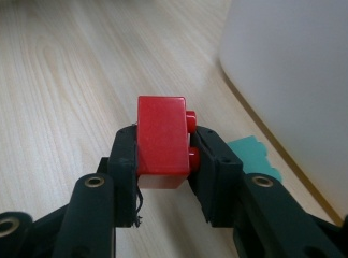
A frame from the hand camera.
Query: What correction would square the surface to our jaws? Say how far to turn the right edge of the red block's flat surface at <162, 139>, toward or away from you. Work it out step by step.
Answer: Normal (right, down, forward): (0.12, -0.40, -0.91)
Line between the fingertips: (0.99, 0.01, 0.14)
Result: 0°
